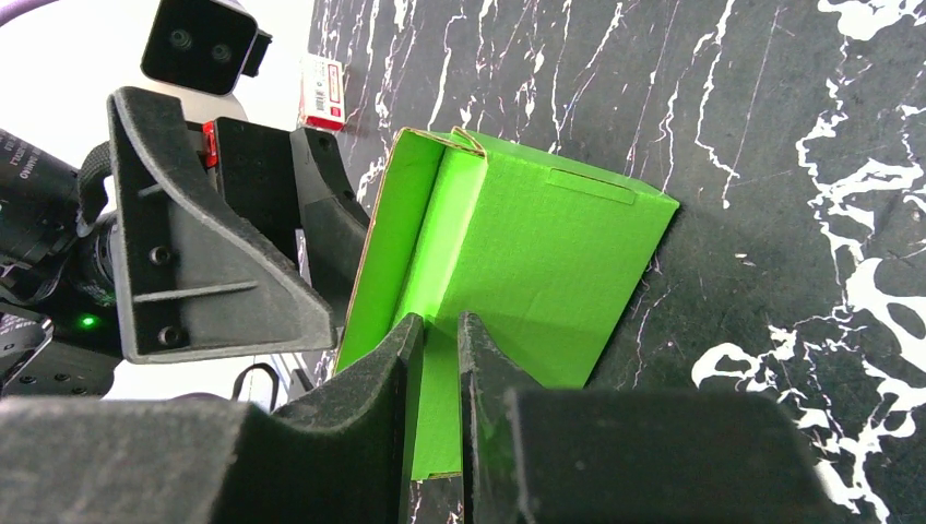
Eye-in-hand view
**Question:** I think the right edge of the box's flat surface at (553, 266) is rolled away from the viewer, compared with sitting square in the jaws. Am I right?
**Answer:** Yep.

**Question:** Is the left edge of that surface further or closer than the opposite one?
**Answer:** Closer.

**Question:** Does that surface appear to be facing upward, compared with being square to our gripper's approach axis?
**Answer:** Yep.

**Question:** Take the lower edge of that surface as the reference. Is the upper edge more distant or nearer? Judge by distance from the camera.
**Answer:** Nearer.

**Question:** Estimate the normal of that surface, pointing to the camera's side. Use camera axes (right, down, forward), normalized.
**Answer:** x=0.37, y=0.45, z=-0.81

